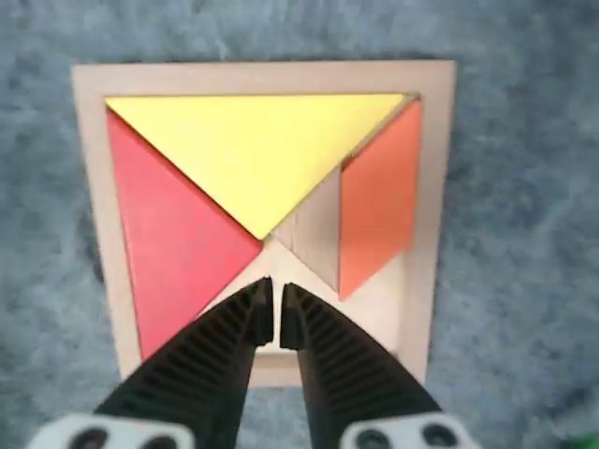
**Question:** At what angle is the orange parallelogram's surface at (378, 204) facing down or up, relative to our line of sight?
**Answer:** 14° down

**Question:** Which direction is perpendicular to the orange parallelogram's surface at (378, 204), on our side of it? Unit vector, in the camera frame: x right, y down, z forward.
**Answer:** (0.00, 0.28, -0.96)

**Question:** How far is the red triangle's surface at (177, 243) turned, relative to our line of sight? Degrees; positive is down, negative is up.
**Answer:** 20

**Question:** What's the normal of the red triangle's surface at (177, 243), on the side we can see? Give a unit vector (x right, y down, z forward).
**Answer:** (-0.04, 0.28, -0.96)

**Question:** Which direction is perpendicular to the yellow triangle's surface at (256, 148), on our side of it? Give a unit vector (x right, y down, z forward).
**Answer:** (-0.02, 0.24, -0.97)

